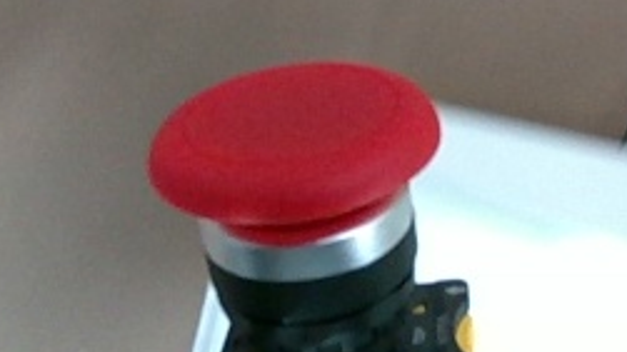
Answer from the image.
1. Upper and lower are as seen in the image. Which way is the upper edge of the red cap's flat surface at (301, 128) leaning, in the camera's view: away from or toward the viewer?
Away from the viewer.
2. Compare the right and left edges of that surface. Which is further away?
The left edge.
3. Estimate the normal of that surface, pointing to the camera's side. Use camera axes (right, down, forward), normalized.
x=-0.12, y=-0.81, z=-0.57
